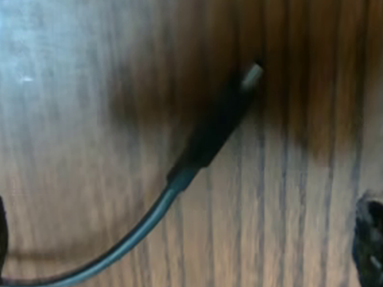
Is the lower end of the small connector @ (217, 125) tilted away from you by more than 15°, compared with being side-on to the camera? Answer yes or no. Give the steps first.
Ends: lower (174, 187); upper (259, 65)
Axis, upper to lower (right, down, forward): x=-0.49, y=0.71, z=0.51
Result: Yes.
